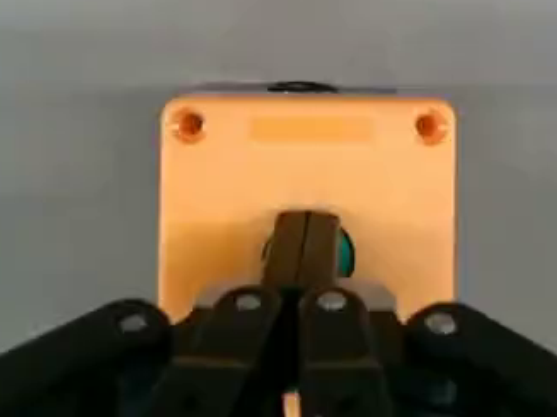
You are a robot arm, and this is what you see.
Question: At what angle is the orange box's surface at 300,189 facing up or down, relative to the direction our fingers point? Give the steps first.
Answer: Normal (right, down, forward): (-0.03, 0.20, -0.98)
Fingers: (0.11, -0.37, 0.92)
Result: 10° up.

